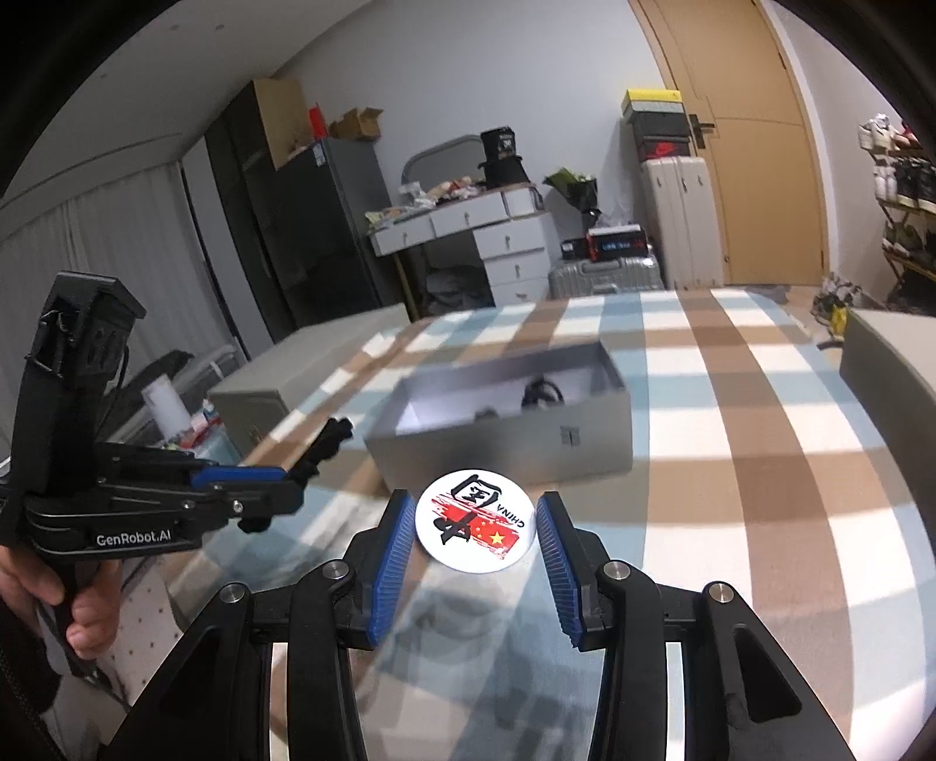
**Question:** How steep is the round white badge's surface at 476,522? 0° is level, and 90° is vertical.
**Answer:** 25 deg

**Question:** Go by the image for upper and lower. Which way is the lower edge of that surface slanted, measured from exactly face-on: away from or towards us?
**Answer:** towards us

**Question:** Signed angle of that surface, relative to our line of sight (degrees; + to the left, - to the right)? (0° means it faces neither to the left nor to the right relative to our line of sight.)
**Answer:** -3

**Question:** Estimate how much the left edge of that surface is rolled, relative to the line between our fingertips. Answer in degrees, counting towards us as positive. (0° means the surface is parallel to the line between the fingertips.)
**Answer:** 3

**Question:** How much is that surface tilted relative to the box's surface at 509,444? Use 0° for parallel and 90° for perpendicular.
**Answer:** 73 deg

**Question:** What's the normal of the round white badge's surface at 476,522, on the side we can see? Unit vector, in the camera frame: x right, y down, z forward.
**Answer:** (0.03, -0.73, -0.68)

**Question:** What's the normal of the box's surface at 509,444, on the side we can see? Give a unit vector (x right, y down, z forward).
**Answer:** (-0.14, 0.43, -0.89)

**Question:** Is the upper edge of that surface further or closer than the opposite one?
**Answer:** closer

